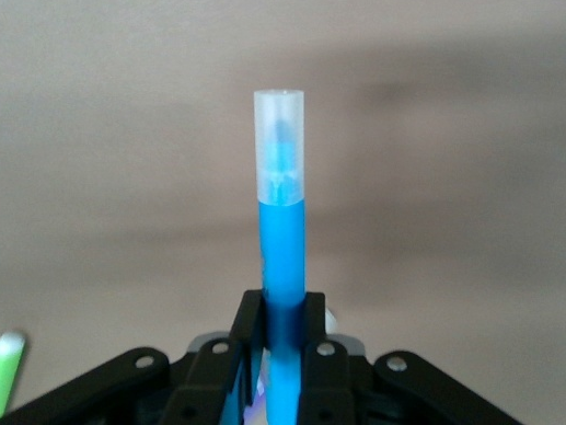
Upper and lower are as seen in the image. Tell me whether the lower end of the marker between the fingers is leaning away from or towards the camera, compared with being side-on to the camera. Away
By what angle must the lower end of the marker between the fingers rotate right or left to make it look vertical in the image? Turn it 2 degrees left
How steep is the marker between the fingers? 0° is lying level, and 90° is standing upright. 6 degrees
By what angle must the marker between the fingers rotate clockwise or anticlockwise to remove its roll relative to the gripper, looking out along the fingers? 0 degrees
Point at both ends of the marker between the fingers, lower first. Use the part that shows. x=288, y=424 and x=278, y=90
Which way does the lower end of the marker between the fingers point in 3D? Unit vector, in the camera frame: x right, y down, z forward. [0.03, 0.94, 0.33]
